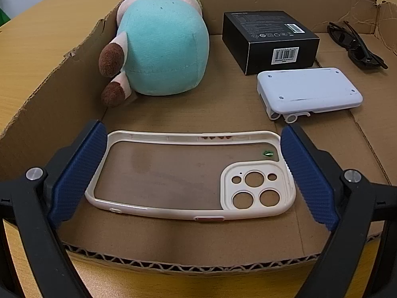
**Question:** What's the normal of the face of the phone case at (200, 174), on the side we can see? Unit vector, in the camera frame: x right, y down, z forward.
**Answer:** [-0.03, -0.63, -0.77]

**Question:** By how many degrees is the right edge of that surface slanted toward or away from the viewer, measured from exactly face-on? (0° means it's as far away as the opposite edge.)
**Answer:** 2 degrees toward the viewer.

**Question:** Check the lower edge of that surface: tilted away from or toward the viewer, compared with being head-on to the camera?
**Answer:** Toward the viewer.

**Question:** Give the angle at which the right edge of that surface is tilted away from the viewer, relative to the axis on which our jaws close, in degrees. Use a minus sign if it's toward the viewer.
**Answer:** -3

